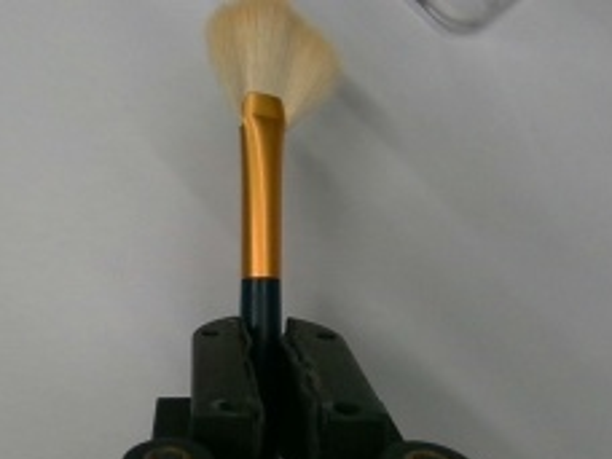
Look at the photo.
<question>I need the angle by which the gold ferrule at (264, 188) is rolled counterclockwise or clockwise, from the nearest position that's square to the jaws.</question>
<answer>Counterclockwise by 2 deg</answer>
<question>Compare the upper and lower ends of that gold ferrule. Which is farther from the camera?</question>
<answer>The upper end</answer>
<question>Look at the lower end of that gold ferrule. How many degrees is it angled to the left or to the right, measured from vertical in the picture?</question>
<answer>To the right by 2 deg</answer>
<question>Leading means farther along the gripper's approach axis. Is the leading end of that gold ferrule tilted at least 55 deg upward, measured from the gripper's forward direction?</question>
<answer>Yes</answer>
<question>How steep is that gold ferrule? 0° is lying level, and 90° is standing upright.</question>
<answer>9 deg</answer>
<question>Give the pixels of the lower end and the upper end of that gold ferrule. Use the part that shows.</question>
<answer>(266, 278) and (261, 92)</answer>
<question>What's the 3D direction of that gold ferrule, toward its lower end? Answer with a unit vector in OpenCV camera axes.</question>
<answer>x=0.04, y=0.98, z=-0.17</answer>
